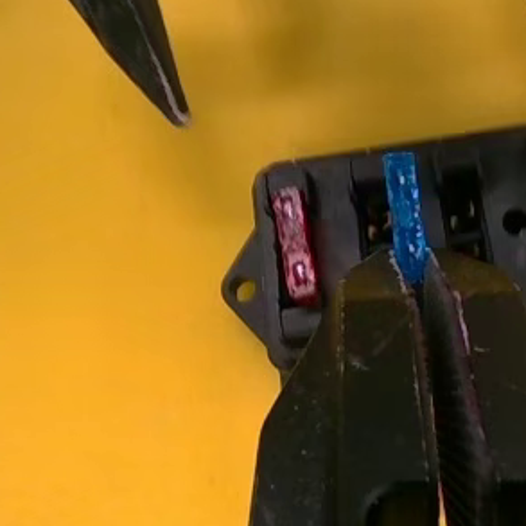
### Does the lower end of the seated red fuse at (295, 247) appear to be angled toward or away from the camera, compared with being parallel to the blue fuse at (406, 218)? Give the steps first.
Ends: lower (305, 308); upper (285, 186)
Axis, upper to lower (right, down, forward): (0.15, 0.97, -0.21)
Other ends: lower (416, 286); upper (396, 150)
Other axis, upper to lower: (0.00, 0.83, -0.56)
Result: Away from the camera.

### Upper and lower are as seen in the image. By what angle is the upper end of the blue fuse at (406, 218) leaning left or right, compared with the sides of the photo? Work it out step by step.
Ends: upper (396, 150); lower (416, 286)
Result: 8° left.

